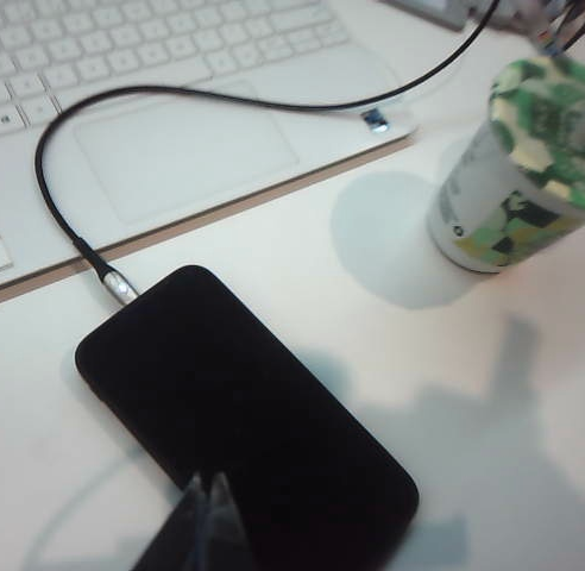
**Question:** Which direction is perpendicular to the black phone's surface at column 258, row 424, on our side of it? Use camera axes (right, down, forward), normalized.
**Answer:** (0.27, -0.39, -0.88)

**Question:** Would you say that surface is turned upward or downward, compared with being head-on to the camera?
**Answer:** up

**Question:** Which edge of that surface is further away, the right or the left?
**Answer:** right

